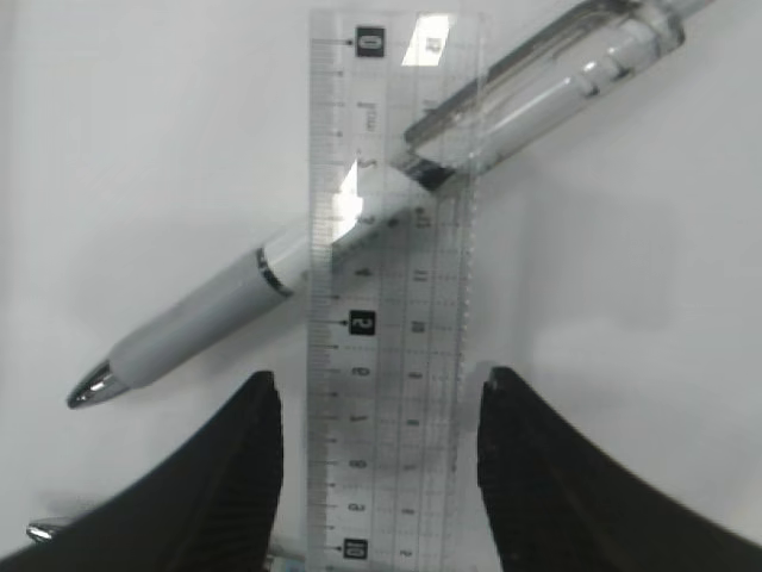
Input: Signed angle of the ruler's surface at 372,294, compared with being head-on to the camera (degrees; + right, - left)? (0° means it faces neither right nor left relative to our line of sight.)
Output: -3
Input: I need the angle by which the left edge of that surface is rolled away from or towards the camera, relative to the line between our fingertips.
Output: 3 degrees away from the camera
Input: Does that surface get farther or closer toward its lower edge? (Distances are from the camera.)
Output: farther
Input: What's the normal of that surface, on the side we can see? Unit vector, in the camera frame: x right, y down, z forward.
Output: x=-0.03, y=0.24, z=-0.97
